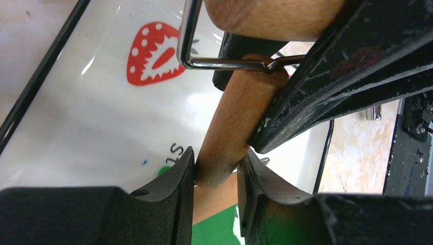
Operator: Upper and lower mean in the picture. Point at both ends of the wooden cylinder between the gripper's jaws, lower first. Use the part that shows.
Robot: [203, 188] and [266, 59]
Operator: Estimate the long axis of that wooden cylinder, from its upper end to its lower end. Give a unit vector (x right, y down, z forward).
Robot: x=-0.27, y=0.67, z=0.70
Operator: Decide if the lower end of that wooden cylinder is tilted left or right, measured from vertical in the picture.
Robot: Left
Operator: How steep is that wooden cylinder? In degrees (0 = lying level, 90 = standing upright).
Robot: 50°
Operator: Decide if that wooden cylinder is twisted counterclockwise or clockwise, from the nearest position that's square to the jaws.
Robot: Clockwise
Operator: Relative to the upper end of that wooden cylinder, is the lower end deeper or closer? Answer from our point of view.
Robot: Deeper
